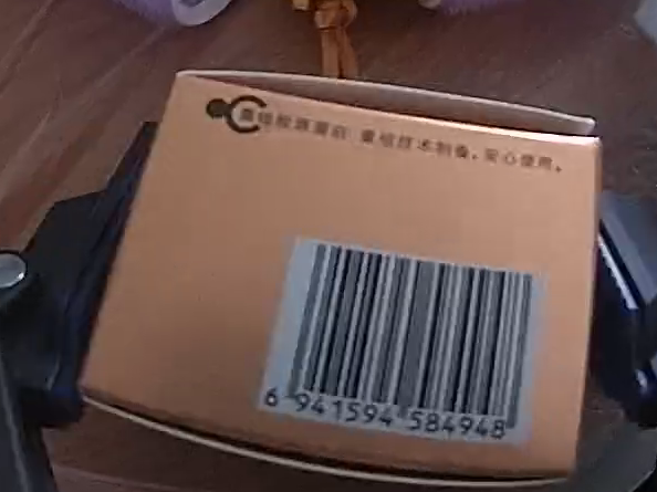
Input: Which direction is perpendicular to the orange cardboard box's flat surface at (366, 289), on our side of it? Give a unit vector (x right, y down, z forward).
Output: (0.00, -0.30, -0.95)
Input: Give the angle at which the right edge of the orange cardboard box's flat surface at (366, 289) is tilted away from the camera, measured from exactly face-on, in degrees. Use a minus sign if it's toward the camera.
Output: 3
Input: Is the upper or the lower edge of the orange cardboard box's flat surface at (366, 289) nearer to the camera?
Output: The lower edge.
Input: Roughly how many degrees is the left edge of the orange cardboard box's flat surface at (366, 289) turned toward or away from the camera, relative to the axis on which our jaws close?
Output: 0 degrees.
